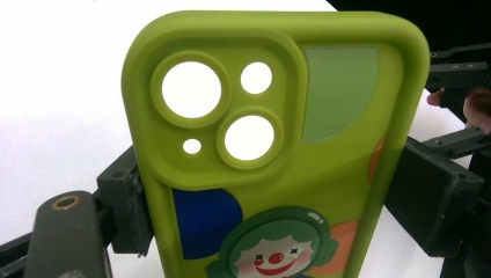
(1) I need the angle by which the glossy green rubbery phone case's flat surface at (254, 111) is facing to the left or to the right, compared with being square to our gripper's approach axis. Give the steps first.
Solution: Normal (right, down, forward): [0.17, 0.44, -0.88]
Fingers: [0.00, -0.30, 0.95]
Result: Right by 10 degrees
